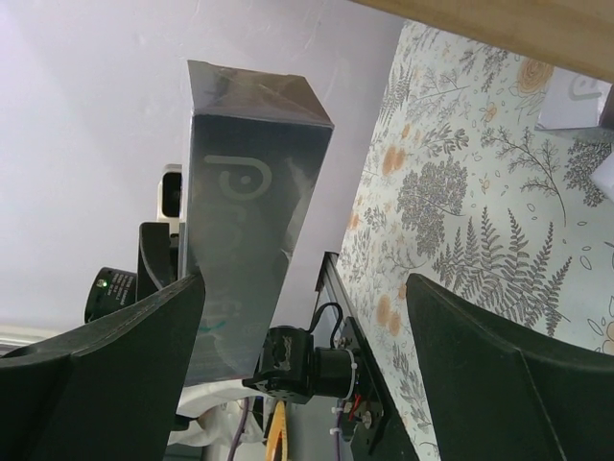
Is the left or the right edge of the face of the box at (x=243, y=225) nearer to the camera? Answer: Left.
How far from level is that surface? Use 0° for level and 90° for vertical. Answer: 77°.
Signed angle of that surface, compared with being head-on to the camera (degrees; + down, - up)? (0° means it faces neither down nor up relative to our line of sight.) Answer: 44
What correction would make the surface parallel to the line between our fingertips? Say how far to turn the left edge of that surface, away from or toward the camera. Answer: Turn it 13° away from the camera.
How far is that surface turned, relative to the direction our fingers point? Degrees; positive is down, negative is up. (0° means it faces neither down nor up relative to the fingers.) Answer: -3
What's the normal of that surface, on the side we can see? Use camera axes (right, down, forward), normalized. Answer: x=0.22, y=0.70, z=-0.68
